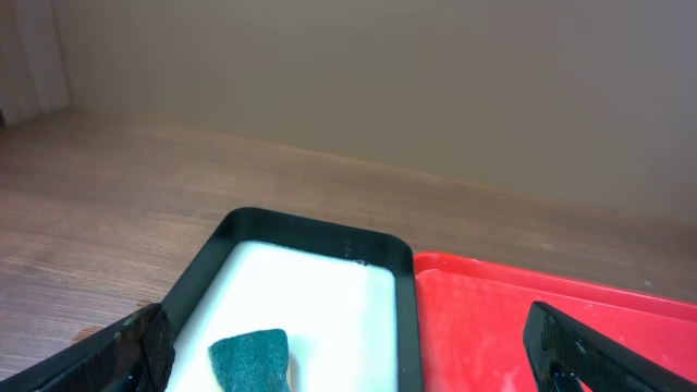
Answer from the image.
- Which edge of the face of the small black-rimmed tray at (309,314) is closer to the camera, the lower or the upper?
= Lower.
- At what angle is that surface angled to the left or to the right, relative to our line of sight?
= Right by 7°.
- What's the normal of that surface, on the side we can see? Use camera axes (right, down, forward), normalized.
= [0.16, -0.85, -0.50]
